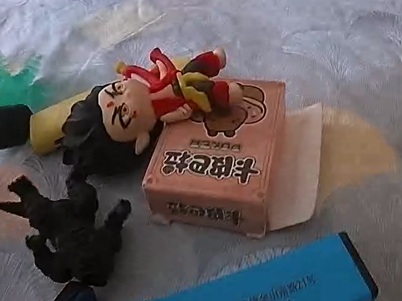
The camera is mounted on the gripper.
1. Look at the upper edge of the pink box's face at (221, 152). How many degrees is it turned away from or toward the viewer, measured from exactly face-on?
38° away.
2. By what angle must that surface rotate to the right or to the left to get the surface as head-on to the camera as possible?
Turn it 6° right.
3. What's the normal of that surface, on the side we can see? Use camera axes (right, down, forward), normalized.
[-0.13, -0.62, -0.77]
